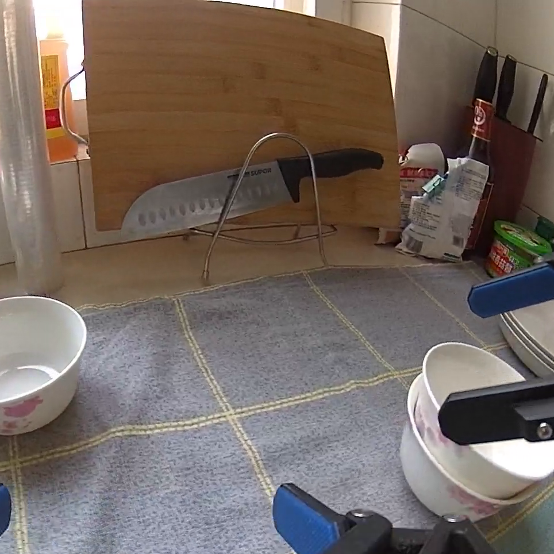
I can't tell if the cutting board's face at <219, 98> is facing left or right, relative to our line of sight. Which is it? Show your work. Normal (right, down, forward): [0.43, 0.14, -0.89]
Result: Right
